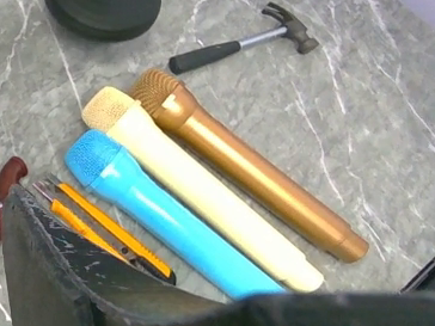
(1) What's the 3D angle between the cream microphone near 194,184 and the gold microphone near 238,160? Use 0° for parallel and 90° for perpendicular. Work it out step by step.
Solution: Ends: right 313,291; left 95,95
Axis, left to right (right, down, forward): [0.69, 0.68, 0.24]
Other ends: right 360,257; left 137,81
Other axis, left to right: [0.72, 0.64, 0.28]
Result: 4°
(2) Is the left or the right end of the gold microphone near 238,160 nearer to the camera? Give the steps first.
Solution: Ends: left 137,81; right 360,257
Axis, right to left (right, down, forward): [-0.72, -0.64, -0.28]
Result: left
